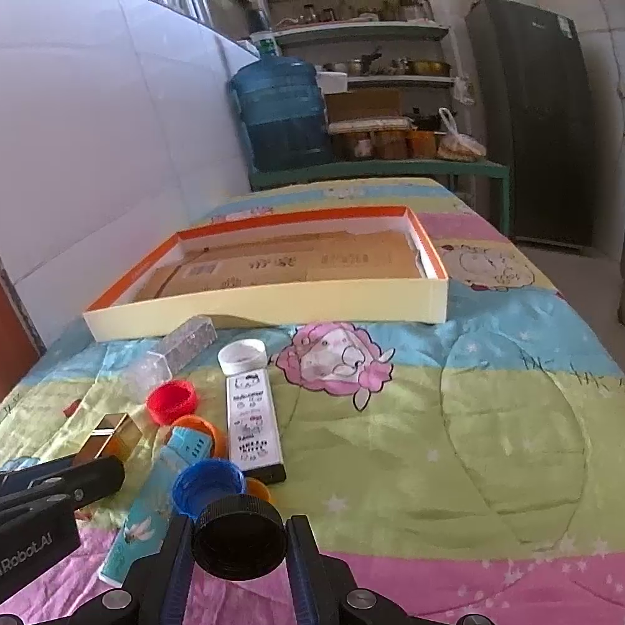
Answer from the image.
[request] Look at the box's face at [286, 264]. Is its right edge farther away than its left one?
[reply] no
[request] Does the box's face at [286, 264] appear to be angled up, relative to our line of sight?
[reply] yes
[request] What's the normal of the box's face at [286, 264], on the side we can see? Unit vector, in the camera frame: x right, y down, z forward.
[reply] (-0.11, -0.89, -0.44)
